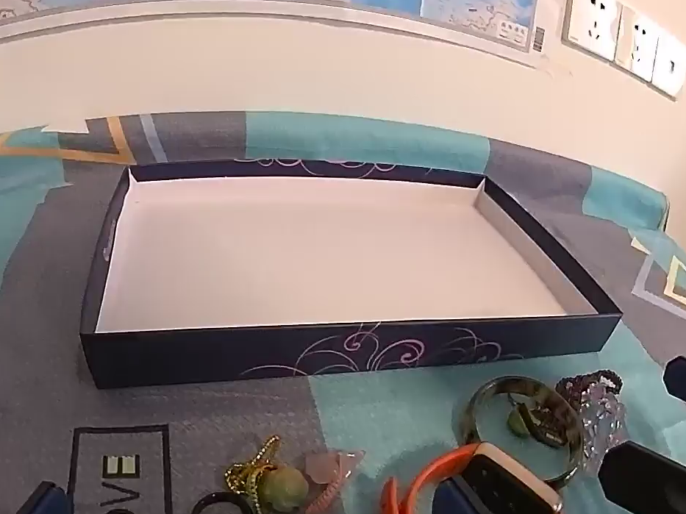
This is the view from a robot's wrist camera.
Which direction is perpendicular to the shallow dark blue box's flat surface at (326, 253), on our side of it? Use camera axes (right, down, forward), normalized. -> x=0.18, y=-0.82, z=-0.54
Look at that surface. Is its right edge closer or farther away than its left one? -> farther away
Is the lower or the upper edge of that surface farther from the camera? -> upper
